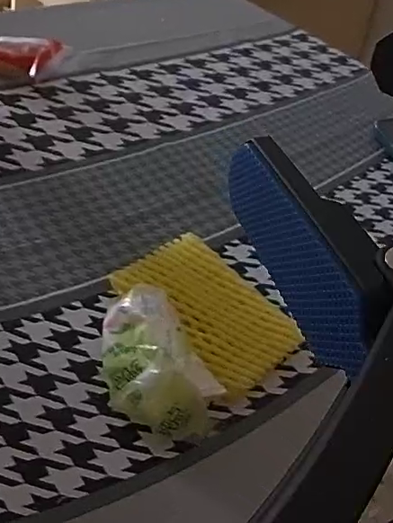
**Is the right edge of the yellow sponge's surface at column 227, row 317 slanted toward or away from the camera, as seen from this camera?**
Away

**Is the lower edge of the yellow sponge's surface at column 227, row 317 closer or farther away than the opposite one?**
Closer

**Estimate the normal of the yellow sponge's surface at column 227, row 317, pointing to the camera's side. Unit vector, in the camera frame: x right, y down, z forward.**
x=0.22, y=-0.65, z=-0.73

